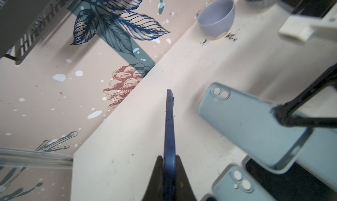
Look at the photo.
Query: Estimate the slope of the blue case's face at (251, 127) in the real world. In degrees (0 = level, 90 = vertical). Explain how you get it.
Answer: Normal (right, down, forward): [-0.67, -0.28, -0.69]
Up: [-0.51, -0.43, -0.74]
Result: 13°.
